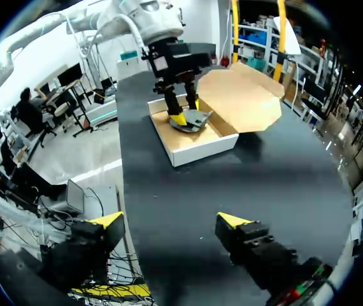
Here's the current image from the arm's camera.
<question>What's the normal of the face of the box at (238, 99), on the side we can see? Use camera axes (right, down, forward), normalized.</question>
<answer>[-0.51, -0.35, -0.78]</answer>
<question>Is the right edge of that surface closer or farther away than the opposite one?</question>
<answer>closer</answer>
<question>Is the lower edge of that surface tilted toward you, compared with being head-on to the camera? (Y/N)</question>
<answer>Y</answer>
